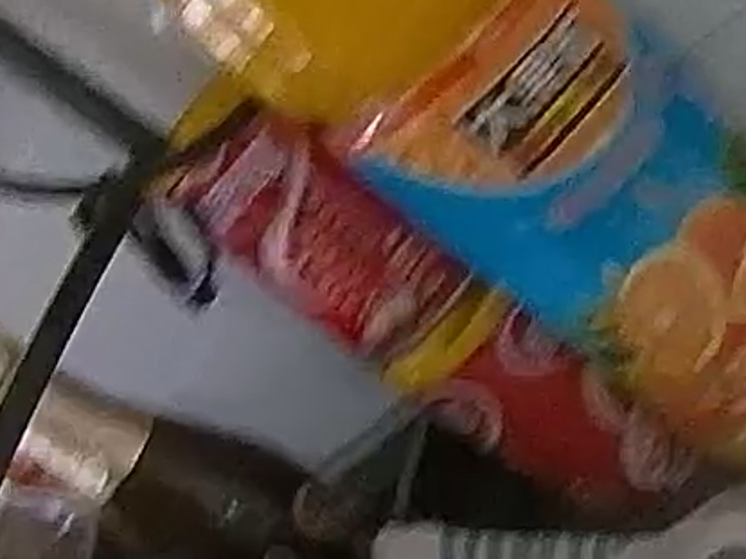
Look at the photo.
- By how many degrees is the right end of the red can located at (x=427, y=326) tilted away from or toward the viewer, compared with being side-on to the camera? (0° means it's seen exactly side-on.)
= 11° away from the viewer
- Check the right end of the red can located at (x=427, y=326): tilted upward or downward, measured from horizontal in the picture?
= Downward
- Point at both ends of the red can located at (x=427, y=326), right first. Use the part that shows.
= (x=661, y=511) and (x=195, y=144)
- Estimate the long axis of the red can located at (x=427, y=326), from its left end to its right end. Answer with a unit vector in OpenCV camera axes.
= x=0.78, y=0.62, z=0.12
